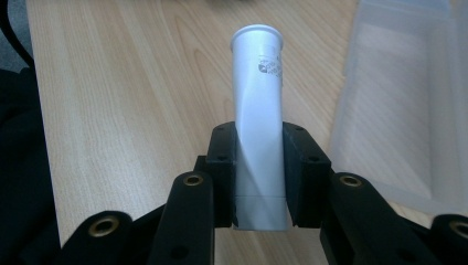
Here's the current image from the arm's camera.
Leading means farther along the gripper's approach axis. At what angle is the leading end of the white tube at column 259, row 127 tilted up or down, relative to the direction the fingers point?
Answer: 54° up
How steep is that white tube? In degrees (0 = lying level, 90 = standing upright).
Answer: 11°
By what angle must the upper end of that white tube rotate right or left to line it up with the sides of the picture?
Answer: Turn it 1° right
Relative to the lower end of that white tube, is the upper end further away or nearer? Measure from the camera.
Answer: Further away
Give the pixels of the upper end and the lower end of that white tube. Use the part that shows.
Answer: column 257, row 24 and column 261, row 229
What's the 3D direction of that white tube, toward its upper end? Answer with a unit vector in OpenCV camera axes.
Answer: (0.01, -0.95, 0.31)
